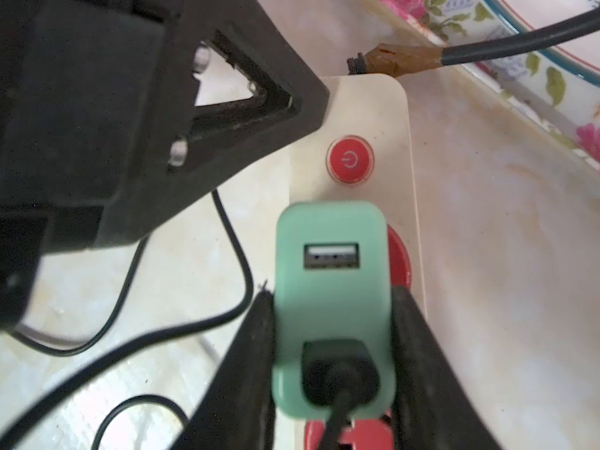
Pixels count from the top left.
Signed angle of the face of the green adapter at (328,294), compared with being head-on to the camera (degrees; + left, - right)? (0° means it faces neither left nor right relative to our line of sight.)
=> 3
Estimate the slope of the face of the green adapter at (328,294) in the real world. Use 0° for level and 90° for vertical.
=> 9 degrees.
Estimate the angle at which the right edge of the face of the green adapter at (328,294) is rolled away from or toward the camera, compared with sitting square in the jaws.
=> Toward by 3 degrees.
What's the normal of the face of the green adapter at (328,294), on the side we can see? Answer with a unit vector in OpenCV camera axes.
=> x=-0.13, y=-0.14, z=-0.98
